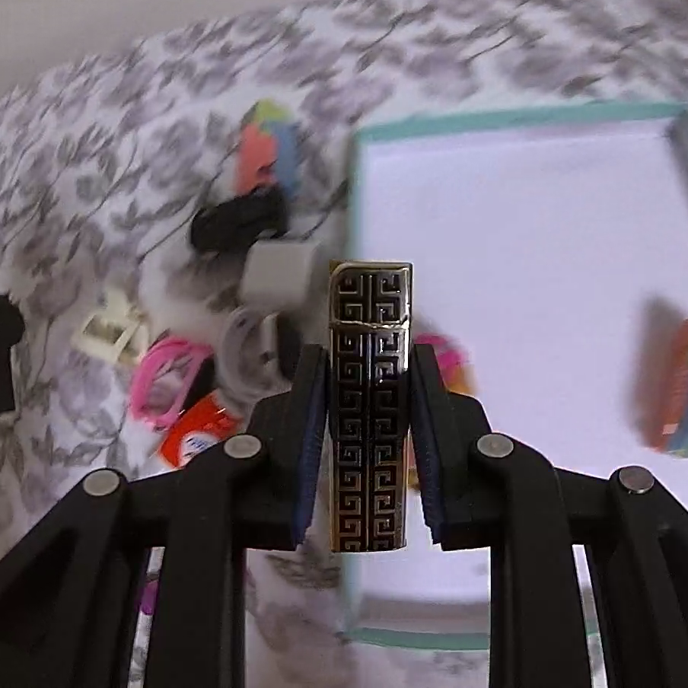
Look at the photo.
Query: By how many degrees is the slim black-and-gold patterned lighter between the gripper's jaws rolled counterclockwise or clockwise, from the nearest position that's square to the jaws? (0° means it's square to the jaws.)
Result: 0°.
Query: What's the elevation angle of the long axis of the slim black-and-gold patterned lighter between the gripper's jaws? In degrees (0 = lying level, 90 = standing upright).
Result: 23°.
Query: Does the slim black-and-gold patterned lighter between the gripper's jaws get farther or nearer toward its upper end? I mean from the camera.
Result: Nearer.
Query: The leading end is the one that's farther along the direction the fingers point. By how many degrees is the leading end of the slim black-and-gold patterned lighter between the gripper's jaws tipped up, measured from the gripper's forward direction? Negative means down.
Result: 69
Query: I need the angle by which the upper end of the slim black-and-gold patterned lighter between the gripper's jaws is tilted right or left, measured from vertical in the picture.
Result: Right by 1°.
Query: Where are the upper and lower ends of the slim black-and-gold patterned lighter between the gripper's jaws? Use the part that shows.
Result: (370, 260) and (367, 552)
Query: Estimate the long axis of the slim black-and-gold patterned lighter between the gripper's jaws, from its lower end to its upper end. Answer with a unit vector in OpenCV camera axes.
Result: [0.01, -0.99, -0.12]
